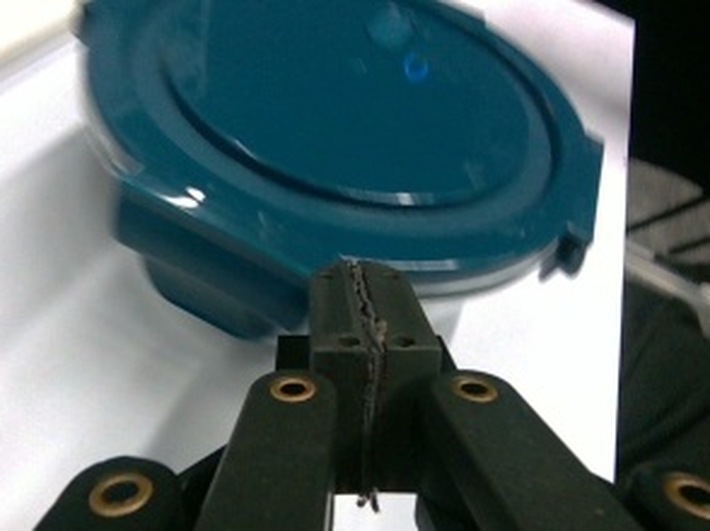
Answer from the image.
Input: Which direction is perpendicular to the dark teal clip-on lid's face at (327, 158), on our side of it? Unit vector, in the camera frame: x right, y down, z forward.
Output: x=0.31, y=-0.54, z=-0.78
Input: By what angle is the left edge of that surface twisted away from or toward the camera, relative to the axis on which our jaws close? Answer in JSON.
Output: {"direction": "toward", "degrees": 14}
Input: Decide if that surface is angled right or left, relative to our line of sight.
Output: right
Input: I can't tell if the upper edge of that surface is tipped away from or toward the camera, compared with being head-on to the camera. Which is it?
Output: away
